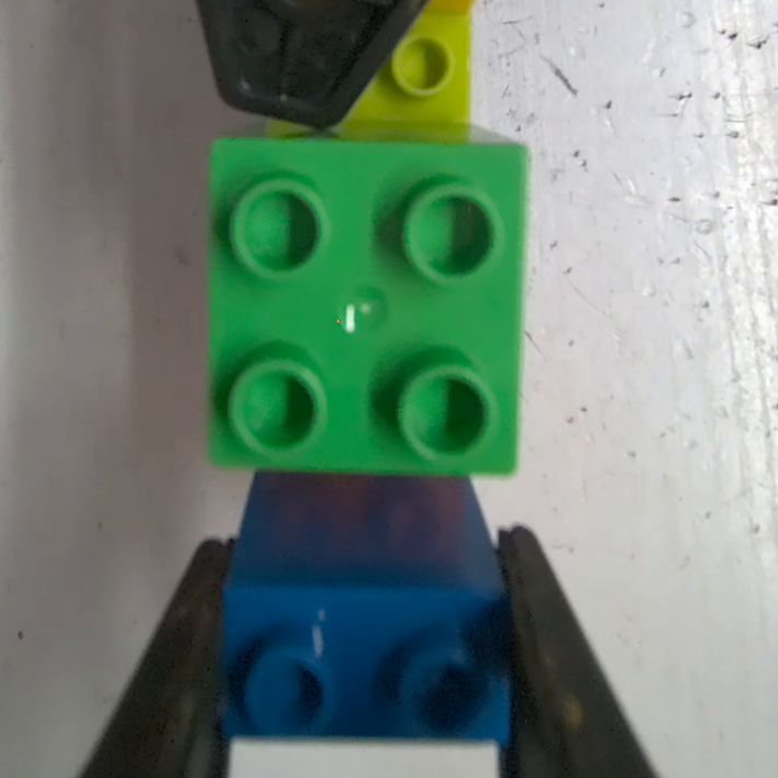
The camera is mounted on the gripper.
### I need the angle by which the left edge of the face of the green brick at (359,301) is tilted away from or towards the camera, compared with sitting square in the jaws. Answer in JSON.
{"direction": "away", "degrees": 3}

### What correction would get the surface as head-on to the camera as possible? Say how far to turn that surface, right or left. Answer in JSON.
{"turn": "right", "degrees": 2}

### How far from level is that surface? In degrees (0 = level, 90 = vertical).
7 deg.

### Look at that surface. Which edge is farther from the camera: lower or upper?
Lower.

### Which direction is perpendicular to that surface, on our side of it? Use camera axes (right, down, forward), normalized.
[0.00, 0.34, -0.94]

